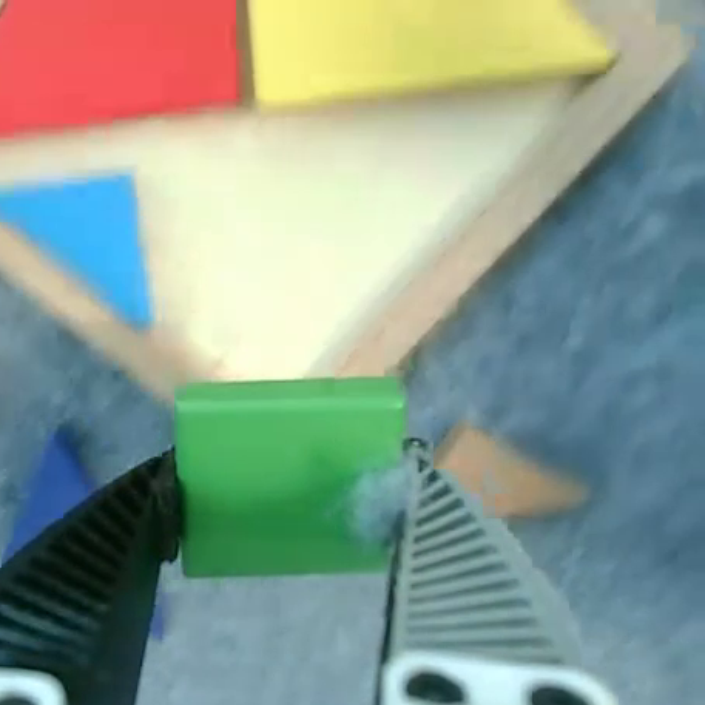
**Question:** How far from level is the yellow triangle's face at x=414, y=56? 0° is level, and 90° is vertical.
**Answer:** 2 degrees

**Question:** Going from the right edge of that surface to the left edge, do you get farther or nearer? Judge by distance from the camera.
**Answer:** nearer

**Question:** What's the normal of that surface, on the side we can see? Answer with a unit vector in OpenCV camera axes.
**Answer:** x=0.10, y=0.25, z=-0.96

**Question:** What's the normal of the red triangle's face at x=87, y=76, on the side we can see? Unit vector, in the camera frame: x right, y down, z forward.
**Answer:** x=0.07, y=0.25, z=-0.97

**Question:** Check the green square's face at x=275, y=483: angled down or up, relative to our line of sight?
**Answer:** down

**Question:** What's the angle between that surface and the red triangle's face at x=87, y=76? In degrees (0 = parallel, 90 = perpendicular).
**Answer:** 4 degrees

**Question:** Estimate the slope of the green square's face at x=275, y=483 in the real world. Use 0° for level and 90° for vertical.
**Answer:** 4 degrees

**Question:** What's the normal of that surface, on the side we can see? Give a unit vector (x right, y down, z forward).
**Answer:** x=0.12, y=0.22, z=-0.97

